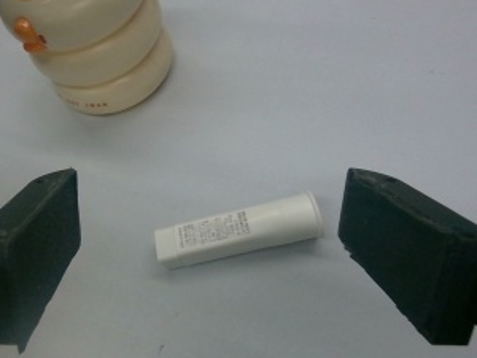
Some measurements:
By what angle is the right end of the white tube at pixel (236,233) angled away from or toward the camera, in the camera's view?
toward the camera by 2°
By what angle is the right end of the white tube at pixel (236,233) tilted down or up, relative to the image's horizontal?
up by 13°
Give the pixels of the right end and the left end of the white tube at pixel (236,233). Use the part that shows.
(319,213) and (156,251)
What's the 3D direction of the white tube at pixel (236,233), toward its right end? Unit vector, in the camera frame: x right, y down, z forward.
(0.97, -0.25, 0.01)
